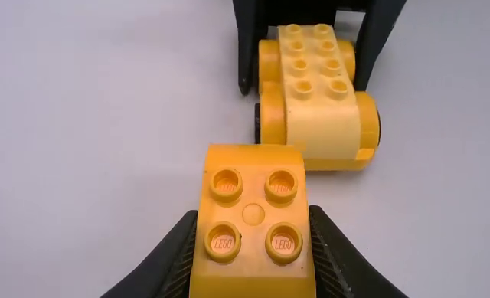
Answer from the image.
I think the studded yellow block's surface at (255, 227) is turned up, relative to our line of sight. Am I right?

Yes.

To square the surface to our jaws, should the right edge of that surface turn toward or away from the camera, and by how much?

0°.

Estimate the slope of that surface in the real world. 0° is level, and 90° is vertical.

3°.

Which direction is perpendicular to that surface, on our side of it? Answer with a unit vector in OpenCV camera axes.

x=-0.02, y=-0.54, z=-0.84

